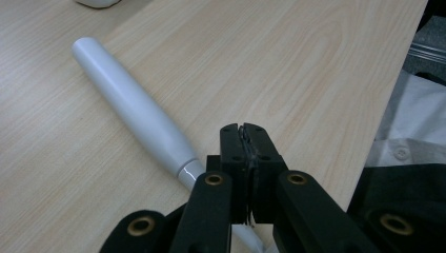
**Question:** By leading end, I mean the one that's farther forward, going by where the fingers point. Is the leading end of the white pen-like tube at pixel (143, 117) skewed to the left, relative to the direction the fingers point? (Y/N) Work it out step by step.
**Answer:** Ends: upper (76, 41); lower (200, 180)
Axis, lower to upper (right, down, forward): [-0.68, -0.63, 0.38]
Fingers: [0.00, -0.32, 0.95]
Result: Y

